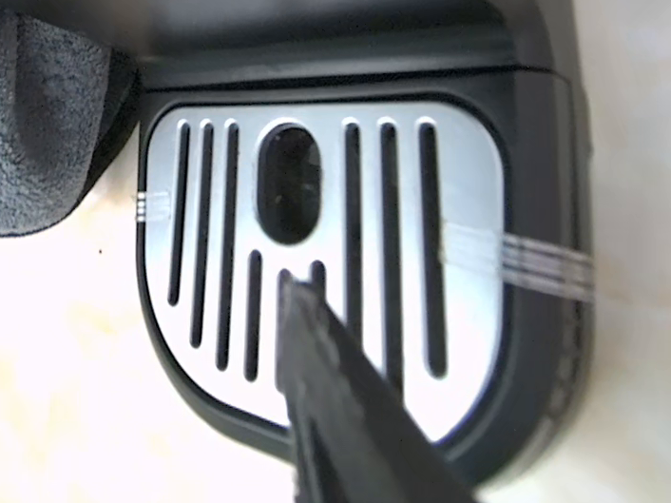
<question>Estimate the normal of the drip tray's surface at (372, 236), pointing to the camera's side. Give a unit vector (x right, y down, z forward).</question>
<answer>x=-0.52, y=0.01, z=-0.85</answer>
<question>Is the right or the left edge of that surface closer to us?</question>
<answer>Right.</answer>
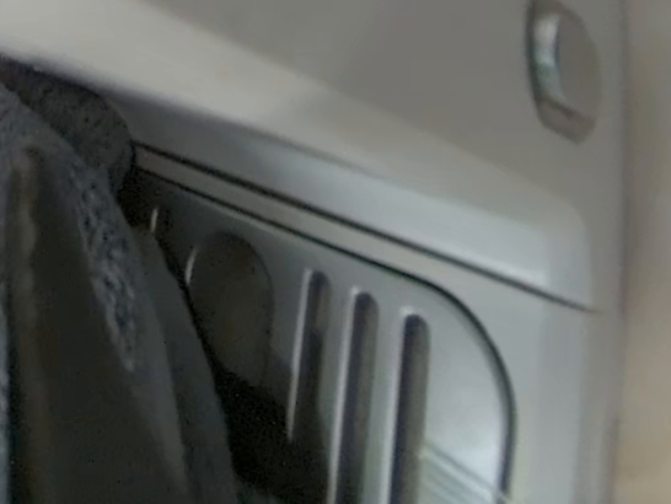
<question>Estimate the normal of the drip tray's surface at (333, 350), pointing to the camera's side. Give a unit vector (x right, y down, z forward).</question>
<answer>x=-0.34, y=0.03, z=-0.94</answer>
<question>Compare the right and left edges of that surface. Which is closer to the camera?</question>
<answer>Right.</answer>
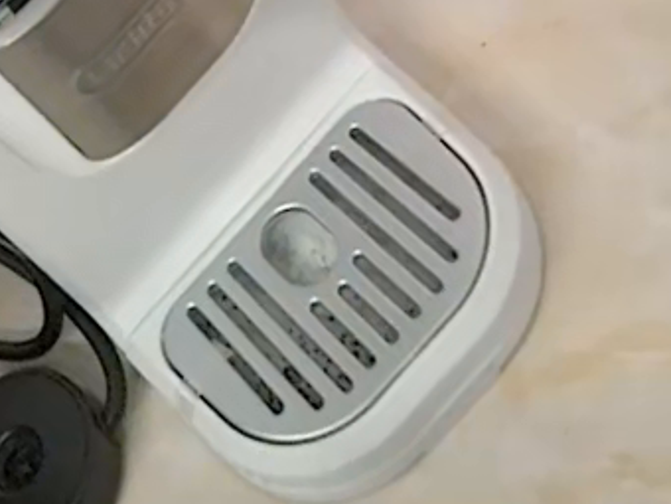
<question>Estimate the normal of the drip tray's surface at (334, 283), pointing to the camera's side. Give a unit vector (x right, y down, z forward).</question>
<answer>x=-0.35, y=-0.42, z=-0.84</answer>
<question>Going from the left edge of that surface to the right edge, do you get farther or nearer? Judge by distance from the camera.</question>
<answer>Nearer.</answer>
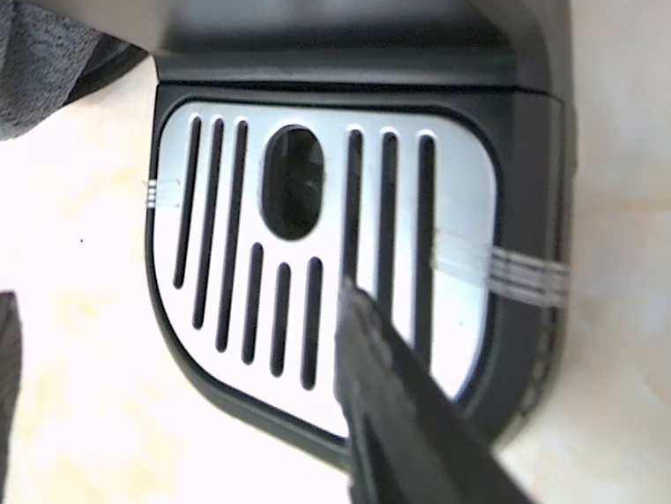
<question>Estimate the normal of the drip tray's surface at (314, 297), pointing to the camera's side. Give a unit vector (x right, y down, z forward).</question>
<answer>x=-0.41, y=0.06, z=-0.91</answer>
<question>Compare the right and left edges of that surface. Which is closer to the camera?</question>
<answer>Right.</answer>
